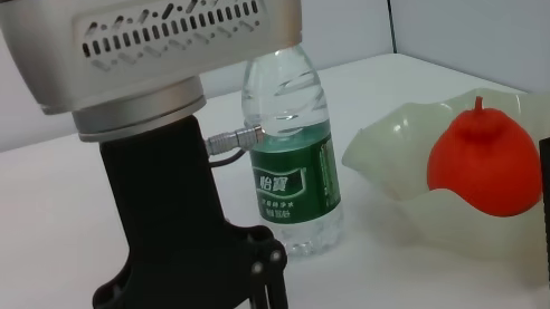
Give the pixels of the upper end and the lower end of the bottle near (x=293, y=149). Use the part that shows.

(x=275, y=49) and (x=311, y=255)

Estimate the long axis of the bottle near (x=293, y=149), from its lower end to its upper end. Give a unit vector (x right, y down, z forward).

[-0.18, -0.94, -0.28]

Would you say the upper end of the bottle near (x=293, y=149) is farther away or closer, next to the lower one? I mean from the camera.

Closer.

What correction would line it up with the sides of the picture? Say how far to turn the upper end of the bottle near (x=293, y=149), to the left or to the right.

Turn it to the right by 10°.

